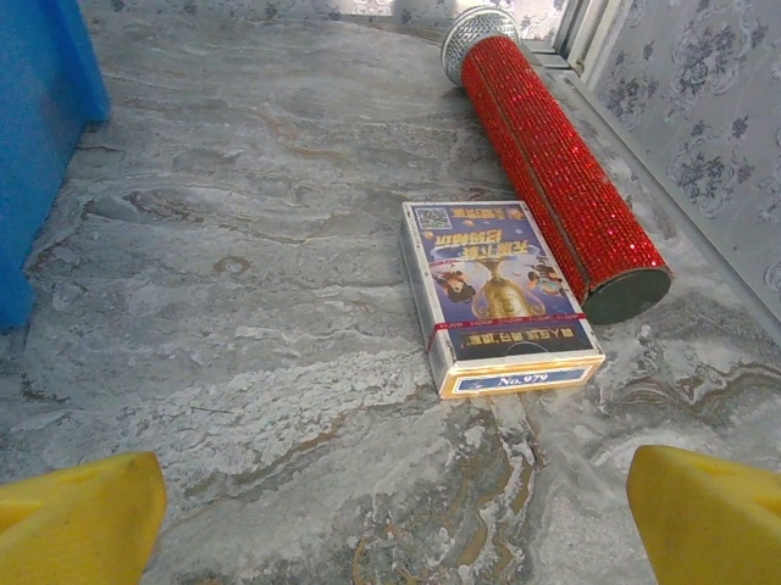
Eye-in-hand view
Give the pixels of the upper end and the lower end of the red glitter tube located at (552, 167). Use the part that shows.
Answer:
(461, 15) and (638, 314)
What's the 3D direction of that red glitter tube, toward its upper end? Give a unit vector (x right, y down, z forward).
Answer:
[-0.17, -0.79, 0.59]
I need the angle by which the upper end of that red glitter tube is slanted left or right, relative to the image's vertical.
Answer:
31° left.
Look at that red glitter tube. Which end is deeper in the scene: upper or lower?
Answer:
The upper end.
